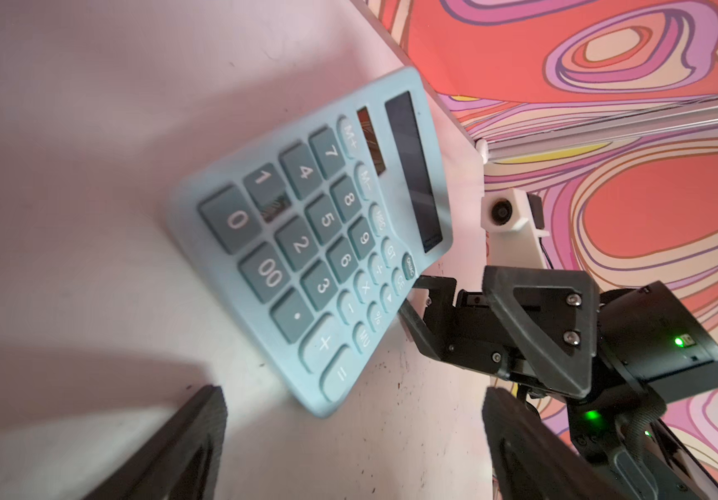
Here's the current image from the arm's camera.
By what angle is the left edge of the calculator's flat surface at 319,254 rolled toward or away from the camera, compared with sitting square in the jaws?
Toward by 50 deg
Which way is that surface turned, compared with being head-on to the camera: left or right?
Right
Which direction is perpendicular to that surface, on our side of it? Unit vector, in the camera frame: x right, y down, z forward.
[0.75, 0.08, -0.66]
